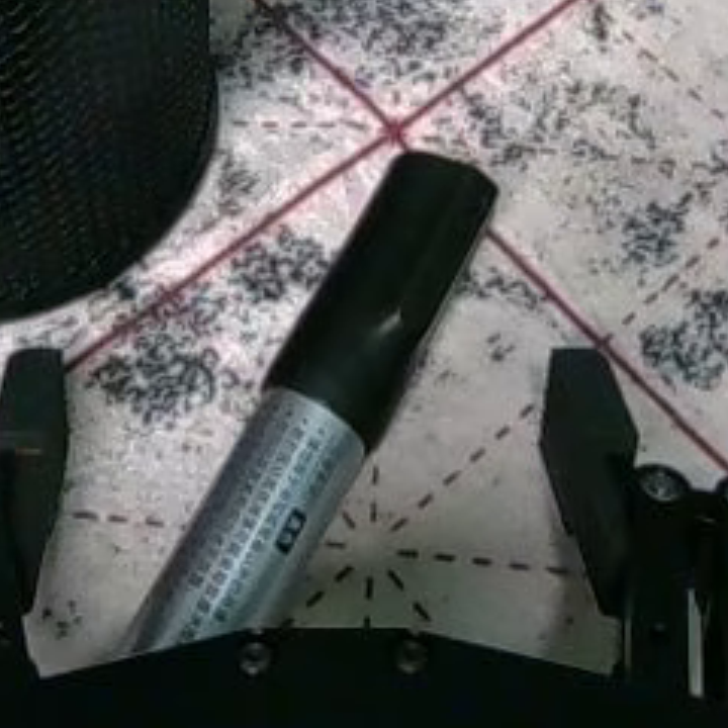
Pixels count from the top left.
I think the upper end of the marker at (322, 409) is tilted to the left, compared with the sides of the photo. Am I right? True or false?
false

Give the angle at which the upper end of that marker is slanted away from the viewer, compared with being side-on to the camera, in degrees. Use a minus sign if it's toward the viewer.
15

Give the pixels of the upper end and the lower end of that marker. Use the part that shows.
(455, 159) and (174, 687)

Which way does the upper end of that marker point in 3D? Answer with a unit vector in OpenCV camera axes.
(0.46, -0.84, 0.29)

